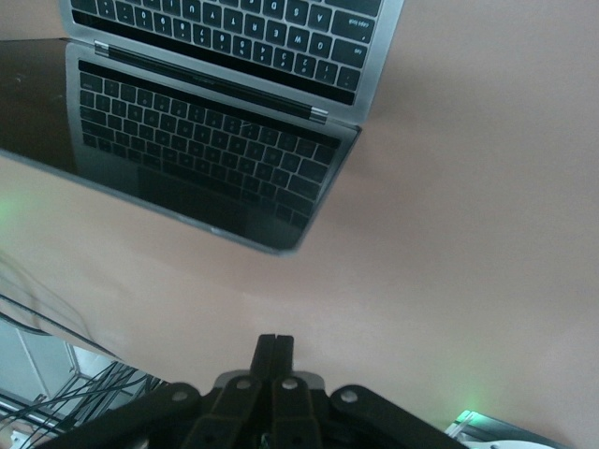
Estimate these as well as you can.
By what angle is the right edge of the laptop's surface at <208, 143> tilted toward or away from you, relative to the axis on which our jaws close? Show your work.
Normal (right, down, forward): x=0.17, y=-0.73, z=-0.66
Line between the fingertips: x=1.00, y=-0.01, z=0.00
Result: away by 11°
